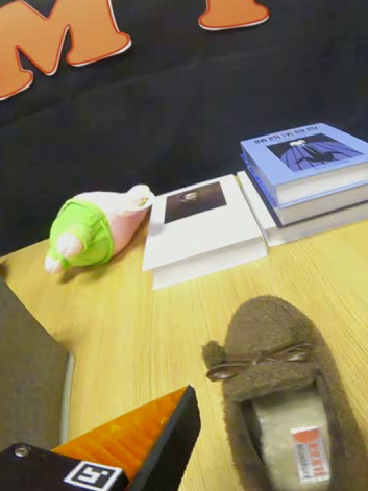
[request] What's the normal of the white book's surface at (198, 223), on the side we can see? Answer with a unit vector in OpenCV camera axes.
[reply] (-0.35, -0.80, -0.50)
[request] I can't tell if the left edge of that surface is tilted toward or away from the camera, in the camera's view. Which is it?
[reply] Away from the camera.
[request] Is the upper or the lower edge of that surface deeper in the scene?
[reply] The upper edge.
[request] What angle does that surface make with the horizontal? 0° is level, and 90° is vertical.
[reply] 1 deg.
